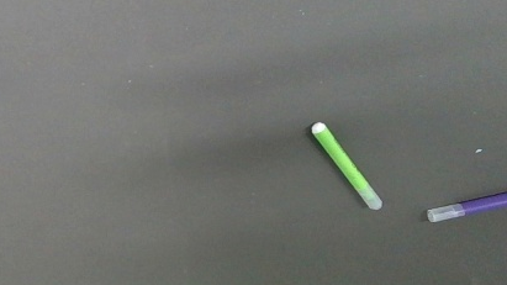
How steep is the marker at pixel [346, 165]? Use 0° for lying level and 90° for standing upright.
0 degrees
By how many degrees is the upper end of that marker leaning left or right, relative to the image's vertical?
37 degrees left
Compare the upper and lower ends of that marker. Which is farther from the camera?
Lower
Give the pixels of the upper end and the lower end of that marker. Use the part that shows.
[314, 124] and [379, 209]
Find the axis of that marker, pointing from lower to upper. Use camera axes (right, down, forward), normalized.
x=-0.56, y=-0.70, z=-0.44
